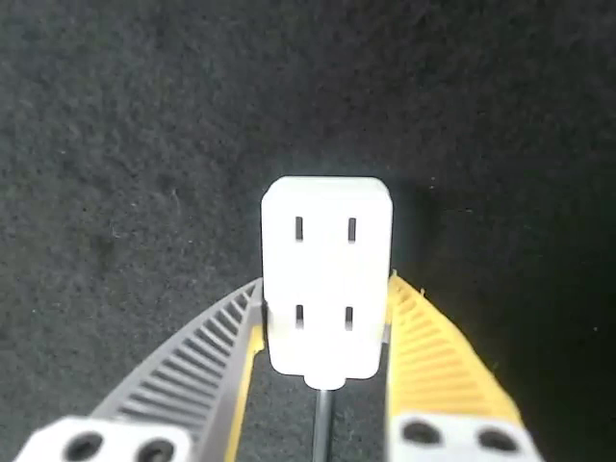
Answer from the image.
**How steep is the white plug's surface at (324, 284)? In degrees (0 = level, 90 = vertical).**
5°.

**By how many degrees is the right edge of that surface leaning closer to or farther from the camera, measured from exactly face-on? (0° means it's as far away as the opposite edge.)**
Closer by 5°.

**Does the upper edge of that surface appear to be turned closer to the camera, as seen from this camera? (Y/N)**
Y

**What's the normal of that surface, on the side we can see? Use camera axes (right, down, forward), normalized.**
[-0.11, 0.32, -0.94]

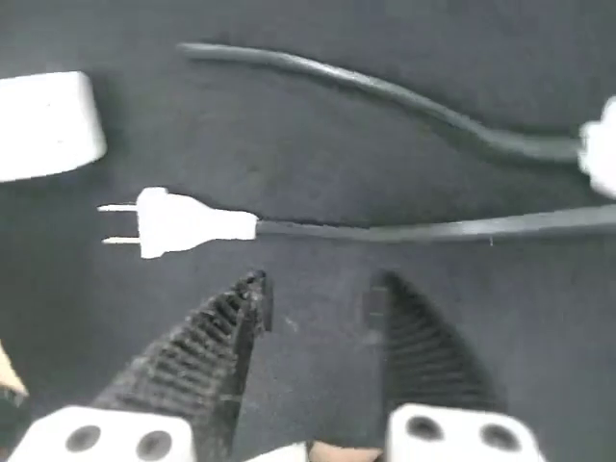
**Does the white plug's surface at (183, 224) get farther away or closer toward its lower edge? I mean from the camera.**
Farther away.

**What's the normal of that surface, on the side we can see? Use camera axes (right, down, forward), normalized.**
[-0.04, 0.40, -0.91]

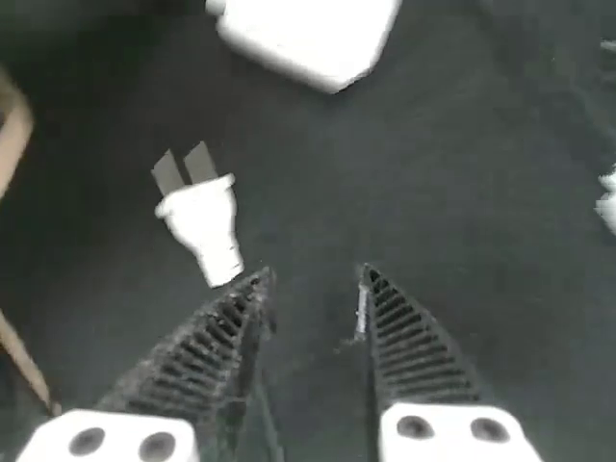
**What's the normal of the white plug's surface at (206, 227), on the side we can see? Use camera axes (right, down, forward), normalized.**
[0.10, 0.11, -0.99]

